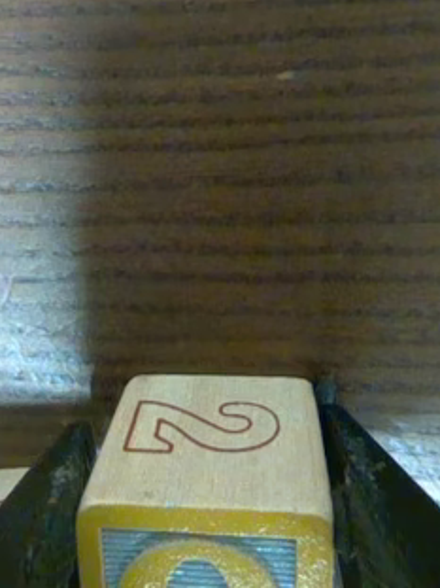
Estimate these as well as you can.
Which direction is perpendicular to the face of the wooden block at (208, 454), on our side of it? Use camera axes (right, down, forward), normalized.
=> (-0.03, -0.91, -0.42)
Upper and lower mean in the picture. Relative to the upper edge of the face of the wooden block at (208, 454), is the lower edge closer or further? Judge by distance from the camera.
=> Closer
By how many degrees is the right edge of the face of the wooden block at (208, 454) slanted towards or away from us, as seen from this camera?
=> 3 deg towards
